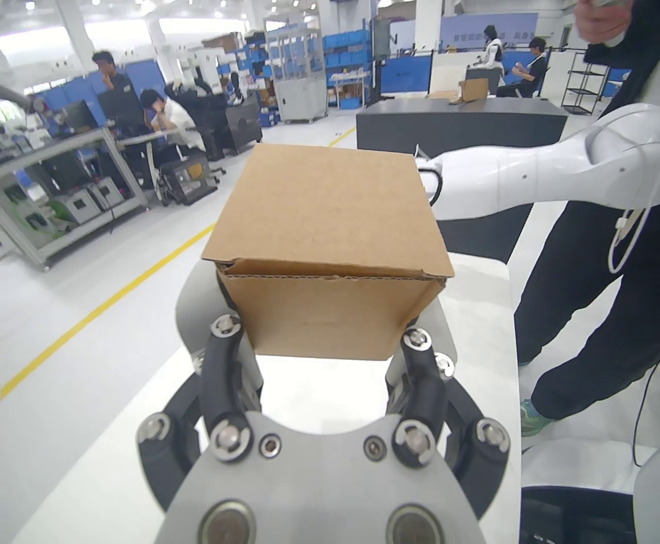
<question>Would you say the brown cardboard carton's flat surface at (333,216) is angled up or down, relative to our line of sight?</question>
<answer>up</answer>
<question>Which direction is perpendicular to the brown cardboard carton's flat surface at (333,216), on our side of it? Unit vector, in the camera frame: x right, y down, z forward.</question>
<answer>[0.07, -0.61, -0.79]</answer>
